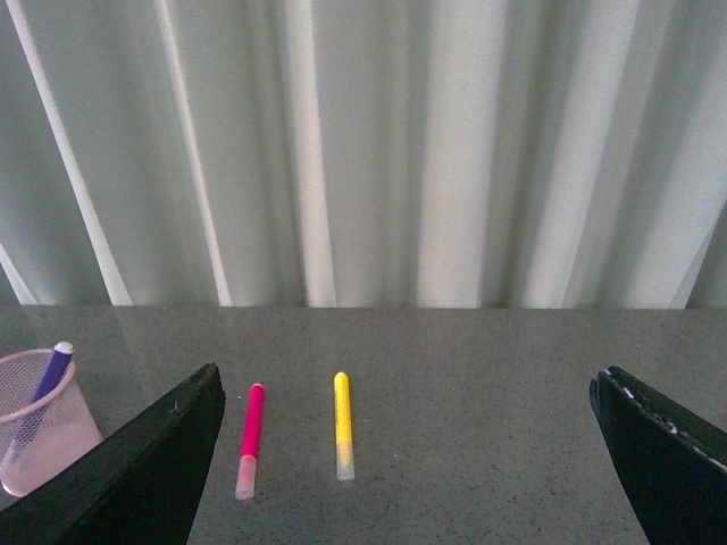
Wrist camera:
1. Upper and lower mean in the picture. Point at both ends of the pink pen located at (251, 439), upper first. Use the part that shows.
(258, 384) and (243, 499)
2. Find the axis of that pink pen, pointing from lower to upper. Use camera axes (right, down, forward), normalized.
[-0.11, -0.48, 0.87]
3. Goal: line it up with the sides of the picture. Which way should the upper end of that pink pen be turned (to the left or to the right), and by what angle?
Turn it left by 8°.
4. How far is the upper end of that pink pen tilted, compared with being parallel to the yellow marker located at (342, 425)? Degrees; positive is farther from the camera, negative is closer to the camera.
2
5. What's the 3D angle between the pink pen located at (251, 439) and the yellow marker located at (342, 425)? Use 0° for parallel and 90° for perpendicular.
3°.
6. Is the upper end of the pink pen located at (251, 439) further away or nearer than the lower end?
Further away.
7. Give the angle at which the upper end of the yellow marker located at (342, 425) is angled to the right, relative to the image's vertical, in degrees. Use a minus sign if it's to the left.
-2
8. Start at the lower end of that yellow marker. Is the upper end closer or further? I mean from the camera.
Further.
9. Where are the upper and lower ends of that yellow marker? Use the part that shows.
(341, 372) and (344, 480)
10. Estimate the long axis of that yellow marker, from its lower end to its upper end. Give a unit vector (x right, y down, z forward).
[-0.07, -0.50, 0.87]
